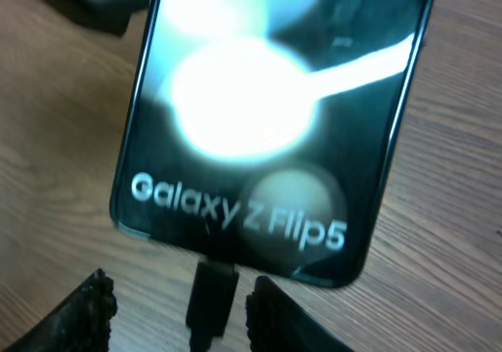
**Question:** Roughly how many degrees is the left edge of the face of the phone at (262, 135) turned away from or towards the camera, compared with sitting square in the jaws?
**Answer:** away from the camera by 9 deg

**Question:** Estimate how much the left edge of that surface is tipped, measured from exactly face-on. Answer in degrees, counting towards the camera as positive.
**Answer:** 4

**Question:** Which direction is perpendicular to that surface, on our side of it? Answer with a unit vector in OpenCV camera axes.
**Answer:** (0.03, 0.03, -1.00)

